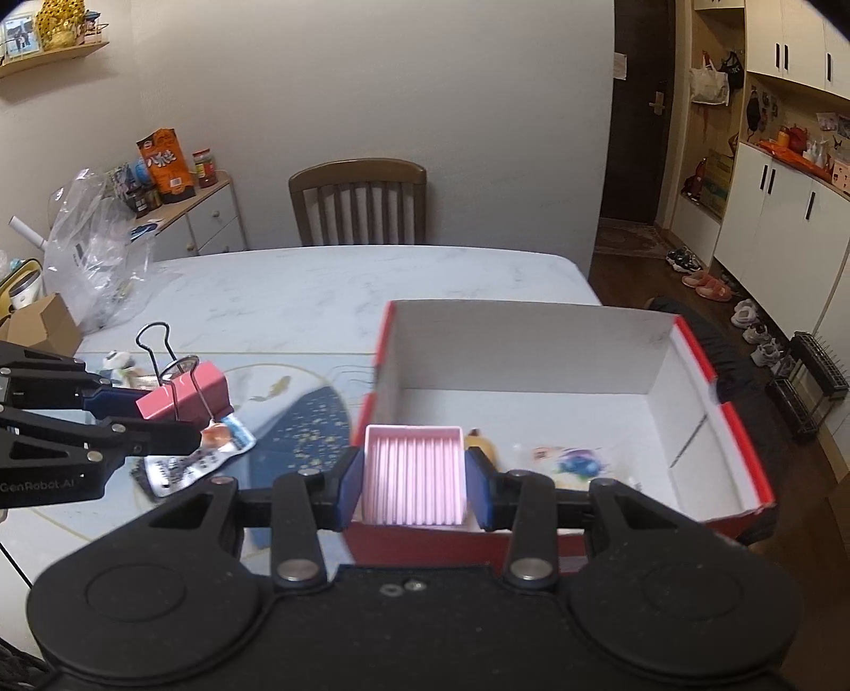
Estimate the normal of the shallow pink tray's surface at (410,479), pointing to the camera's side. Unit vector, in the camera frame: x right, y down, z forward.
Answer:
x=0.04, y=-0.60, z=-0.80
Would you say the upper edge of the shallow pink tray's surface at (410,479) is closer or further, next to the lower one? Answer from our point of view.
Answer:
further
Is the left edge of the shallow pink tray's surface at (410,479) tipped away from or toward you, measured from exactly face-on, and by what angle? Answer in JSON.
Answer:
{"direction": "toward", "degrees": 1}
